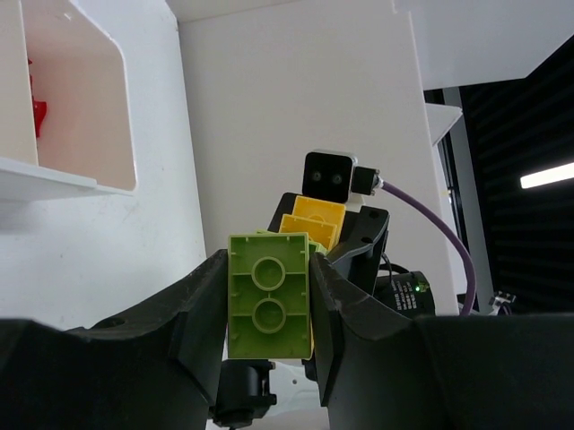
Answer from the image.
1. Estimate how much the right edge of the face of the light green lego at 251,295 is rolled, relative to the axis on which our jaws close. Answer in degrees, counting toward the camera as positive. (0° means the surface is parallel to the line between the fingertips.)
2
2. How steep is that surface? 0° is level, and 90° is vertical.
86 degrees
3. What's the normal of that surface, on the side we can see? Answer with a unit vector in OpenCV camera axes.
(-0.05, -0.31, -0.95)
